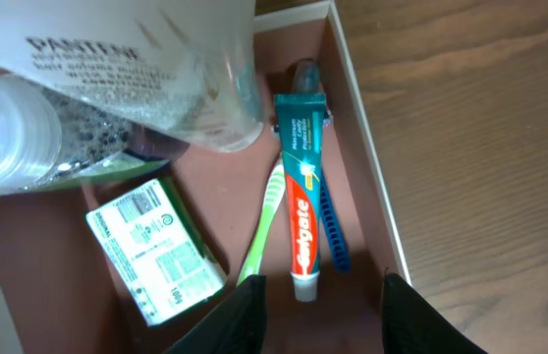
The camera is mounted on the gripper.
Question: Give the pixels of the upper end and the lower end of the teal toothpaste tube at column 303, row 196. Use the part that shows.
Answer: column 301, row 94 and column 306, row 301

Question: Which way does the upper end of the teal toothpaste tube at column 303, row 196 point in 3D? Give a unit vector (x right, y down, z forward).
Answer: x=-0.04, y=-0.98, z=-0.21

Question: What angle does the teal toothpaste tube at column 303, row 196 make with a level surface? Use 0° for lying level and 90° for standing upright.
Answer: 10°

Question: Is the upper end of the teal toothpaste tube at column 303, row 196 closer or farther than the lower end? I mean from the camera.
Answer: Closer

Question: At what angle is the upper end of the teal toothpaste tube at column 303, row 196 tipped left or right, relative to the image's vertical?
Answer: 1° left

